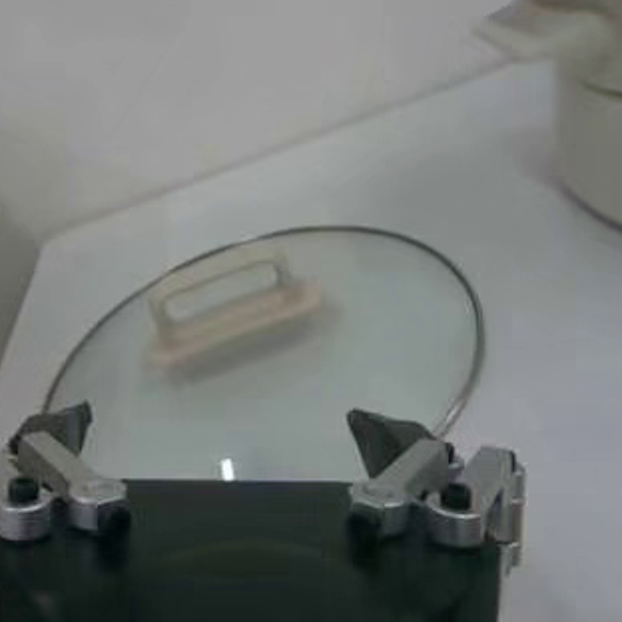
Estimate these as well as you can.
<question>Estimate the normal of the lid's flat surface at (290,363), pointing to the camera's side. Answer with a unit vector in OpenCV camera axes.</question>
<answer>(-0.26, -0.77, -0.59)</answer>
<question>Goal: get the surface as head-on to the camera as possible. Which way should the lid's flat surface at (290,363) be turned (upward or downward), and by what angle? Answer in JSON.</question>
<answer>{"turn": "down", "degrees": 48}</answer>
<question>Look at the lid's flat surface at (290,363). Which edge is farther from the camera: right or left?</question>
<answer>The left edge</answer>
